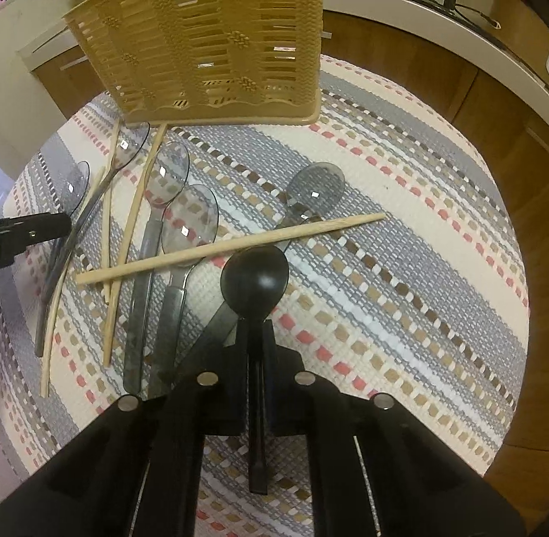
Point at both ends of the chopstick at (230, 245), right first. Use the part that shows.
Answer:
(385, 215) and (76, 282)
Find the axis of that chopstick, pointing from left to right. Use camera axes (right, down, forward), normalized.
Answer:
x=0.98, y=-0.20, z=0.04
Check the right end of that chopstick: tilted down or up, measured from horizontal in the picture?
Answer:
up
